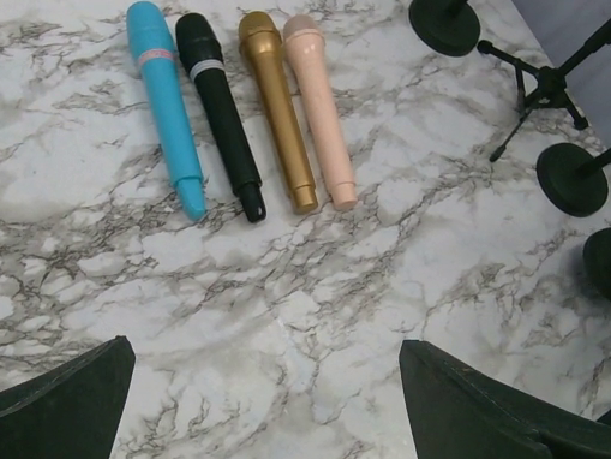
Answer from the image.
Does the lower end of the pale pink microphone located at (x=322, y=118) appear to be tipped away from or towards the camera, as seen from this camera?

Towards

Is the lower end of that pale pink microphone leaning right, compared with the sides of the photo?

Yes

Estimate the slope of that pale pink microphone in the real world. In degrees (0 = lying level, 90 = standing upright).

3°

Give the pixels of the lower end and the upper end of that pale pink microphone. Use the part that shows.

(x=347, y=209) and (x=295, y=16)

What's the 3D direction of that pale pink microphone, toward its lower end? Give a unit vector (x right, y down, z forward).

[0.23, 0.93, -0.30]

